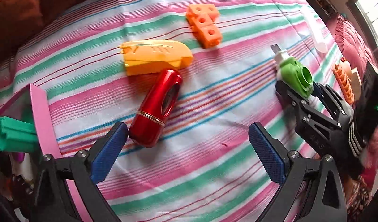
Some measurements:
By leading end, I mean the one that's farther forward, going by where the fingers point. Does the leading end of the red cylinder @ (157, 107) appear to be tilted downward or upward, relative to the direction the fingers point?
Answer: up
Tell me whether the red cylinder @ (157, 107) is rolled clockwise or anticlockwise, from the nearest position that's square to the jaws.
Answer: clockwise
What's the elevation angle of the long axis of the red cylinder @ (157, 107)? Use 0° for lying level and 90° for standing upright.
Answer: 3°
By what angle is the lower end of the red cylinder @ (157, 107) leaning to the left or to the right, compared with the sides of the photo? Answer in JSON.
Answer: {"direction": "left", "degrees": 26}
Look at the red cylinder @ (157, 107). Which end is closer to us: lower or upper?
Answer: lower
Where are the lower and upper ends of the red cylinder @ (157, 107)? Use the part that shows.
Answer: (139, 145) and (175, 70)
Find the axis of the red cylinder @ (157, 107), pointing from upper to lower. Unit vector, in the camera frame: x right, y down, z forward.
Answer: x=-0.35, y=0.89, z=-0.28
